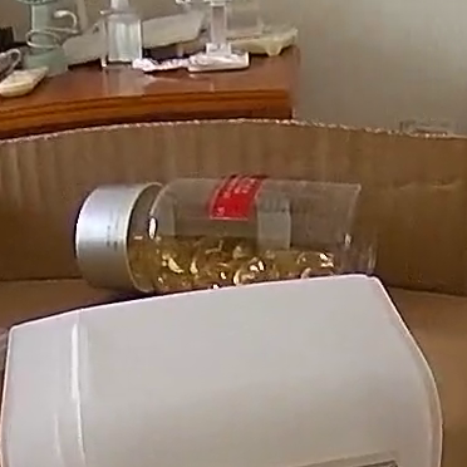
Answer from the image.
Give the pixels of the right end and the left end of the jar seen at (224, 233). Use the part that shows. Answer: (373, 230) and (76, 246)
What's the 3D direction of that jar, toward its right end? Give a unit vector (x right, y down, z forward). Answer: x=0.95, y=-0.04, z=-0.32
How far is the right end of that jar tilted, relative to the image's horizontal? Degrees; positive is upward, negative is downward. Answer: 3
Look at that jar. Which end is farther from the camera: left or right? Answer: The left end
